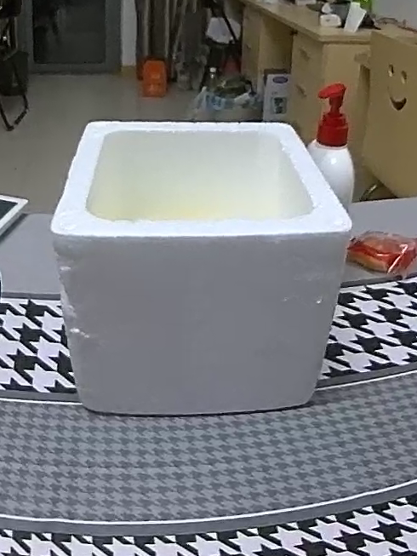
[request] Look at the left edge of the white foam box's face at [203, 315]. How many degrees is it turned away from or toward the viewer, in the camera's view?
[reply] 6° toward the viewer
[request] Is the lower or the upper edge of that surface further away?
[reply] the lower edge
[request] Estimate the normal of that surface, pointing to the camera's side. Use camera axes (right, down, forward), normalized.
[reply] [0.09, 0.60, -0.79]
